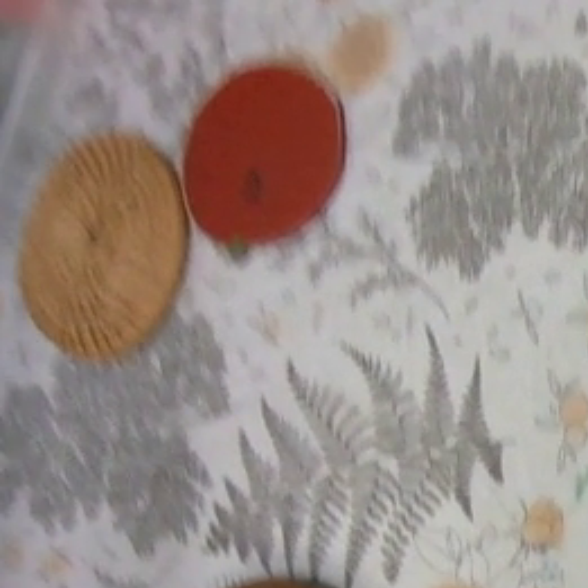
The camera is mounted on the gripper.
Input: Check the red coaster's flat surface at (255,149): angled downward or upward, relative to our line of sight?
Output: Upward.
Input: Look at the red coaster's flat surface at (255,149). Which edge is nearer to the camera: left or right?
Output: The right edge.
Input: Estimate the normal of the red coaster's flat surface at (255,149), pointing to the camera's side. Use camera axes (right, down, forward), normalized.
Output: (-0.76, -0.22, -0.62)
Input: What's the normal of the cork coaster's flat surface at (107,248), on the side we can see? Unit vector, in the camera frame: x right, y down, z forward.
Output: (-0.77, -0.23, -0.60)
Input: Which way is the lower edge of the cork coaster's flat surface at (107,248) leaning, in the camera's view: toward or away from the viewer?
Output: Toward the viewer.
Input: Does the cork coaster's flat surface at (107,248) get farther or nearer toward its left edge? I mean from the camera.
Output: Farther.
